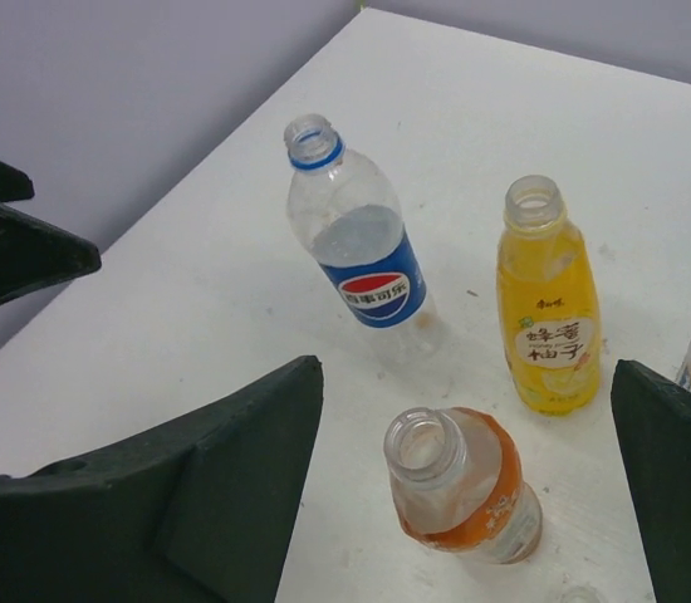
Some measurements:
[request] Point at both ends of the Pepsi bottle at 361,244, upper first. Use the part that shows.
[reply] 300,118 and 418,360
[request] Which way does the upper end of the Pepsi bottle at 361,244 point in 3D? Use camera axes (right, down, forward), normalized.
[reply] x=-0.35, y=-0.60, z=-0.72
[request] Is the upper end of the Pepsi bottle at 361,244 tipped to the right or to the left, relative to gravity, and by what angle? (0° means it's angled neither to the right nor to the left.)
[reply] 0°.
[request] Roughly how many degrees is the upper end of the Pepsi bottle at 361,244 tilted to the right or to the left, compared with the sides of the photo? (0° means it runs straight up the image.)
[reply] Left by 26°.
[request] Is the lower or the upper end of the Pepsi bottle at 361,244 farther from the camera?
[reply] Lower.
